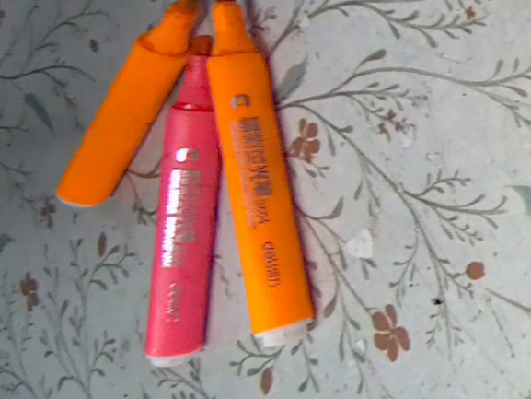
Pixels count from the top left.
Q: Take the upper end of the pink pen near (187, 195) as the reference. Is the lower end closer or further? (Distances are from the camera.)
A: Further.
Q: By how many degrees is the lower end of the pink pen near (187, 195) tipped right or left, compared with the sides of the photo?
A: 4 degrees left.
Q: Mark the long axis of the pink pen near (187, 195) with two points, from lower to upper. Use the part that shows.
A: (175, 363) and (199, 36)
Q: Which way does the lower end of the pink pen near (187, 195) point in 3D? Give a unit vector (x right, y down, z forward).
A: [-0.03, 0.95, 0.30]
